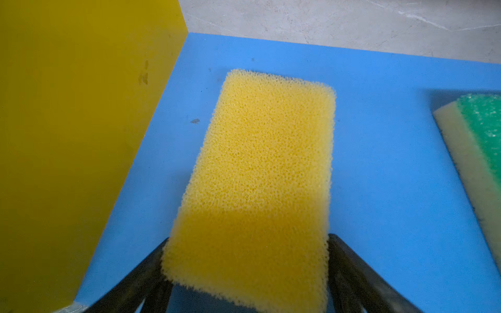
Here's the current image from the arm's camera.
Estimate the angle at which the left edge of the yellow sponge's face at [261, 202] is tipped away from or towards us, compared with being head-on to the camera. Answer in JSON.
{"direction": "towards", "degrees": 4}
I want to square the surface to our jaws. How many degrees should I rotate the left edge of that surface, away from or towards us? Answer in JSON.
{"turn": "none", "degrees": 0}
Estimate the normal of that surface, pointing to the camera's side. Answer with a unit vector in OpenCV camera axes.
x=0.01, y=-0.35, z=-0.94
